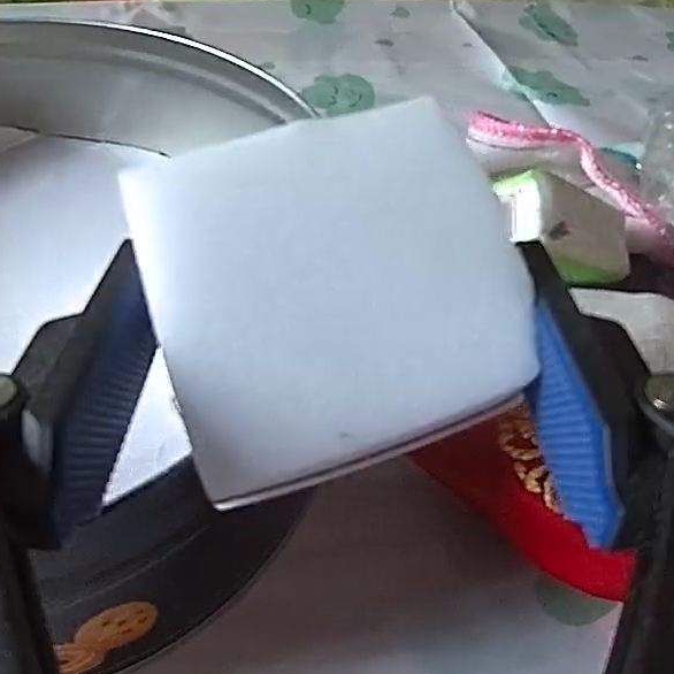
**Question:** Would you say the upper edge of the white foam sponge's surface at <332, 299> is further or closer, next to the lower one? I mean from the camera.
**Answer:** Further.

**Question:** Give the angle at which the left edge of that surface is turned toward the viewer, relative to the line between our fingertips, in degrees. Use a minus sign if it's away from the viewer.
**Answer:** 4

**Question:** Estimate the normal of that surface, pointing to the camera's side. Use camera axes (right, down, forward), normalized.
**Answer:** x=0.10, y=-0.27, z=-0.96

